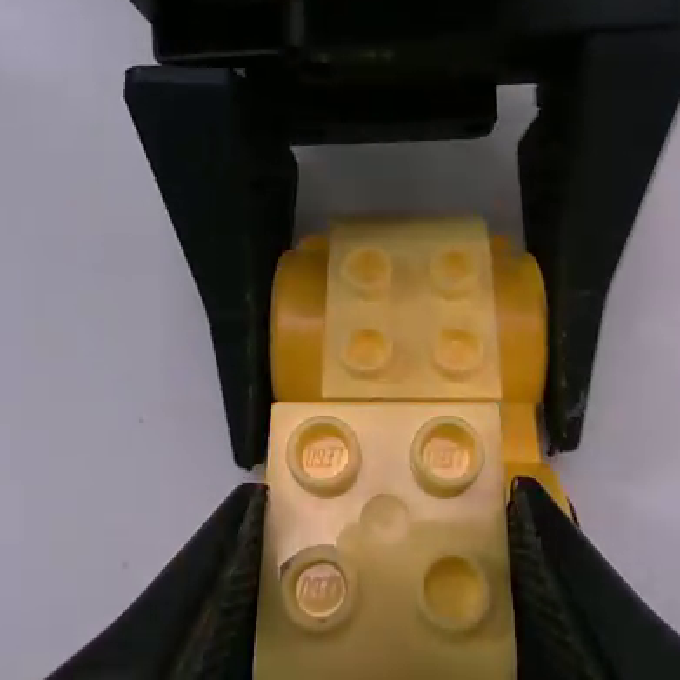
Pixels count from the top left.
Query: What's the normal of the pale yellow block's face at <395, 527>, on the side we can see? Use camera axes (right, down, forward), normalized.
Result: [-0.03, -0.40, -0.91]
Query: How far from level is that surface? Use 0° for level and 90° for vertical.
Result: 2 deg
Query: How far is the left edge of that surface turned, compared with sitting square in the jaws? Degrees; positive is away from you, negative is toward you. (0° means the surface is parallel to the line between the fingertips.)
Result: -2
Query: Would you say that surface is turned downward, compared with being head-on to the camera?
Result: no
